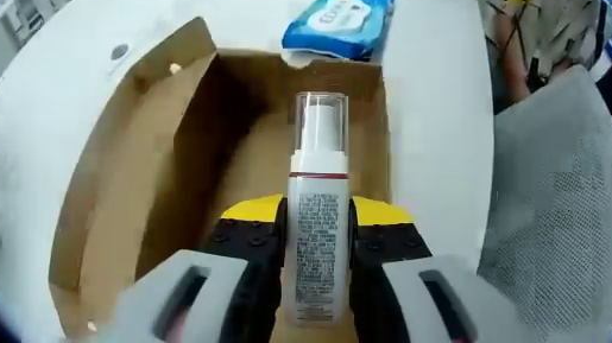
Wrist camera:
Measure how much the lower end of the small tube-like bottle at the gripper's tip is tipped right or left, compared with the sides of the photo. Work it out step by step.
Ends: lower <313, 325>; upper <321, 93>
Result: 2 deg left.
